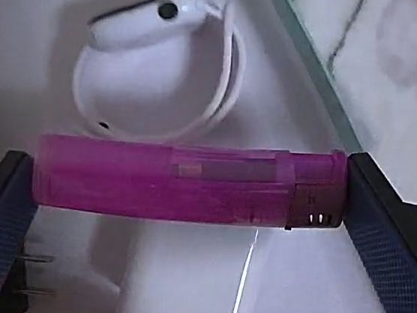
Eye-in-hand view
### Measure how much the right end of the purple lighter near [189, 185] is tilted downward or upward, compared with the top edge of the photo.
down by 5°

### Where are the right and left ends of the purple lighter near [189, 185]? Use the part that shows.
[346, 193] and [34, 166]

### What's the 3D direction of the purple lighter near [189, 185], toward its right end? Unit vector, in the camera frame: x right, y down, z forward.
[1.00, 0.08, 0.01]

